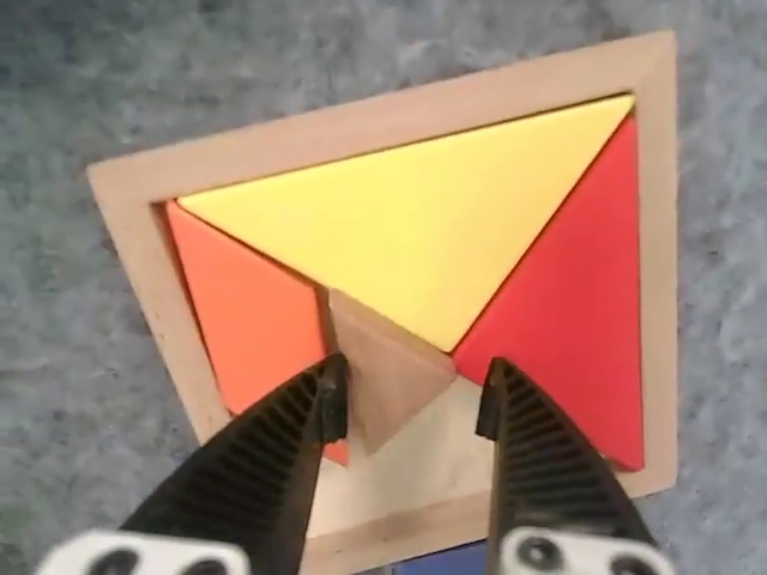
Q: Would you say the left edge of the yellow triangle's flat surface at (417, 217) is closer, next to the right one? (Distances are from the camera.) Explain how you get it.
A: Normal (right, down, forward): x=0.18, y=0.37, z=-0.91
Result: yes
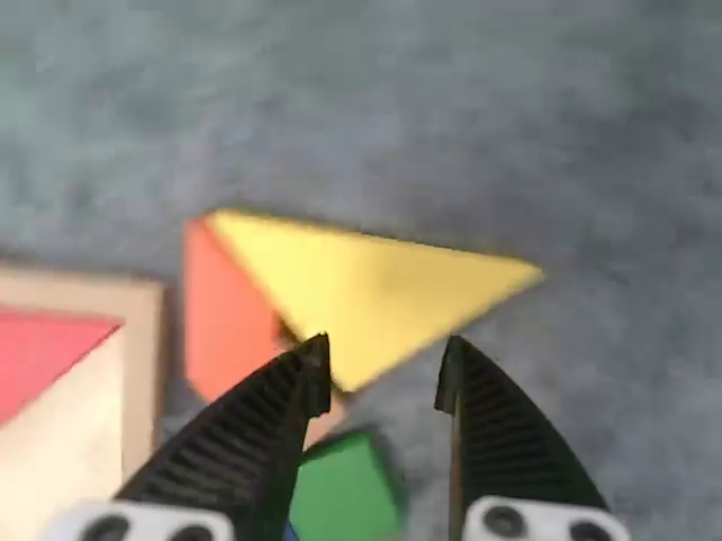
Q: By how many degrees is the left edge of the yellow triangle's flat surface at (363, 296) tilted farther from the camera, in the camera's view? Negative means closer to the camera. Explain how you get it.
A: Normal (right, down, forward): x=0.04, y=0.28, z=-0.96
Result: -3
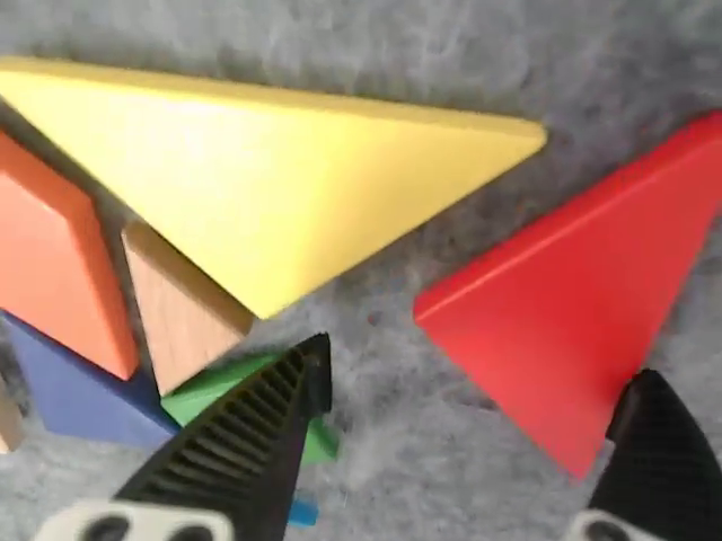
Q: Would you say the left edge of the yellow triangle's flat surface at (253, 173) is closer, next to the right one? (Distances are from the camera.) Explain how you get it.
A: Normal (right, down, forward): x=-0.08, y=0.59, z=-0.80
Result: no
